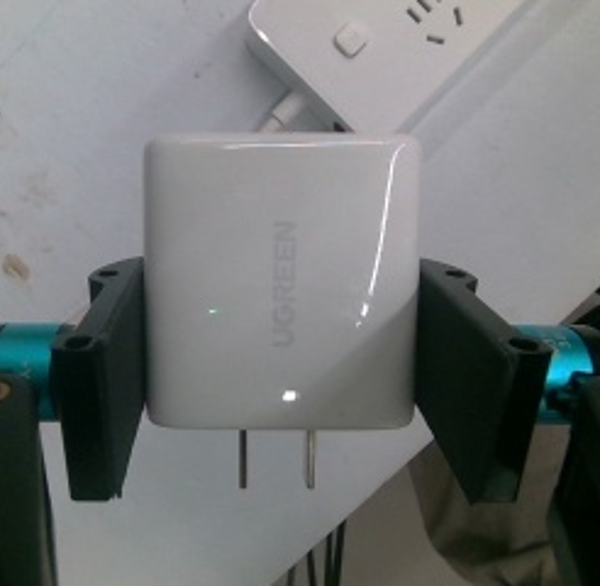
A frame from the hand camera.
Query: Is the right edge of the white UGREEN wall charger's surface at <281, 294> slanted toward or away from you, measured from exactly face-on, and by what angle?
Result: Away by 5 degrees
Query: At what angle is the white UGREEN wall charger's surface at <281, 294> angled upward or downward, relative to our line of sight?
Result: Down by 6 degrees
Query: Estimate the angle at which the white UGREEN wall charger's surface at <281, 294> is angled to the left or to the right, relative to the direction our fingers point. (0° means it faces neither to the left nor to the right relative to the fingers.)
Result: Left by 1 degree
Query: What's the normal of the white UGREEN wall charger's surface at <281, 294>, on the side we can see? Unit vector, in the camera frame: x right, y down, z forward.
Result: [0.12, 0.11, -0.99]
